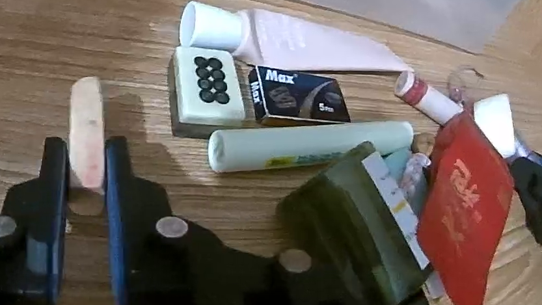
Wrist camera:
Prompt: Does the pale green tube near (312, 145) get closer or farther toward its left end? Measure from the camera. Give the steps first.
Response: Ends: left (208, 155); right (413, 128)
Axis, right to left (right, down, forward): [-0.84, 0.07, -0.54]
Result: Closer

